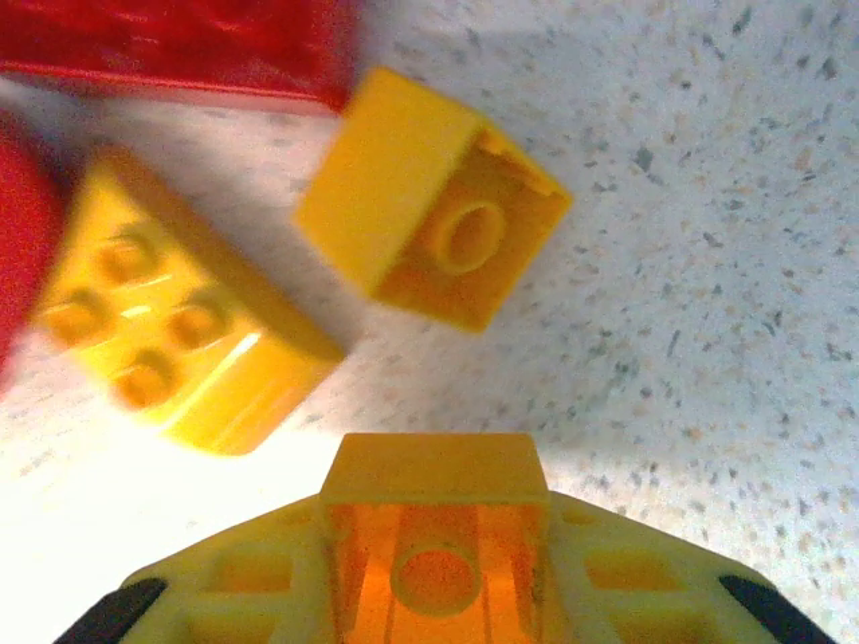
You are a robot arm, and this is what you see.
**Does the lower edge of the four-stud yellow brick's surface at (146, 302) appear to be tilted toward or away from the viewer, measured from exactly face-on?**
Away

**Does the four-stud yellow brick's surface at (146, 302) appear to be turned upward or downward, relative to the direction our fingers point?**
Up

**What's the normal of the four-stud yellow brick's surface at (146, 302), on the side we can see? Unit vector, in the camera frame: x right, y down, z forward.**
[-0.06, 0.20, -0.98]

